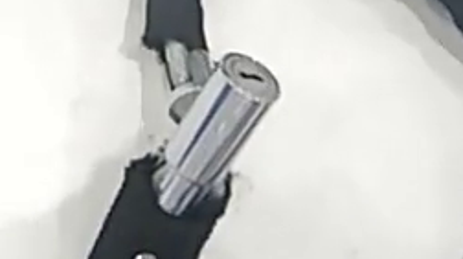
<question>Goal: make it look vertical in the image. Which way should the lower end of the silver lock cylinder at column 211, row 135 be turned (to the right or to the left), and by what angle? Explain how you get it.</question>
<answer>Ends: lower column 167, row 213; upper column 253, row 59
Result: turn it 29° right</answer>
